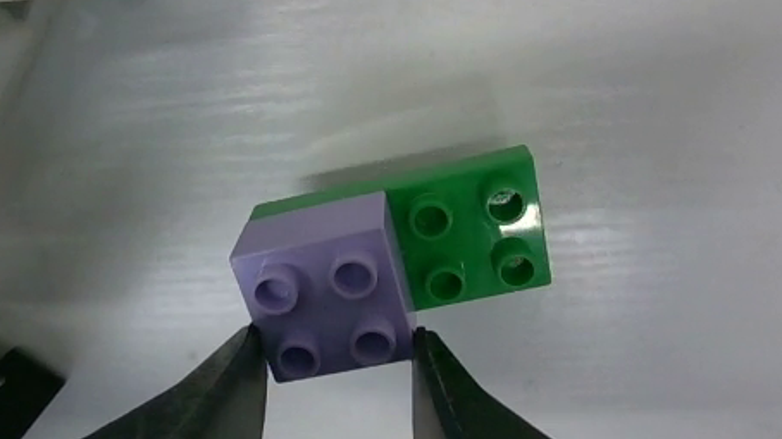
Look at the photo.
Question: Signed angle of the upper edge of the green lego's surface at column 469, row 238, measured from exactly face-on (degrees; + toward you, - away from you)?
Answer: 16

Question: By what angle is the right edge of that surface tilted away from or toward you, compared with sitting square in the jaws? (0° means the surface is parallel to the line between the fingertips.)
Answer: 1° toward

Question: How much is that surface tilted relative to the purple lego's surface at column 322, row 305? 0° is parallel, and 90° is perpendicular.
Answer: 5°

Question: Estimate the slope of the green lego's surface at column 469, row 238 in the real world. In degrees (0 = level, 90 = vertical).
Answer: 7°

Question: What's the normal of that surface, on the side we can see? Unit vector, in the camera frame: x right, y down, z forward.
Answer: (0.01, 0.25, -0.97)

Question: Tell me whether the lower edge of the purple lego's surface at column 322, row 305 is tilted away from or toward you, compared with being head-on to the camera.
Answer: Away

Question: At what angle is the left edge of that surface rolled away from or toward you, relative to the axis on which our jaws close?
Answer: 2° away

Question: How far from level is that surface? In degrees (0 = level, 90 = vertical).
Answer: 2°

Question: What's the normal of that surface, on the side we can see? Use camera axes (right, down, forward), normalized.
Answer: (-0.01, 0.34, -0.94)

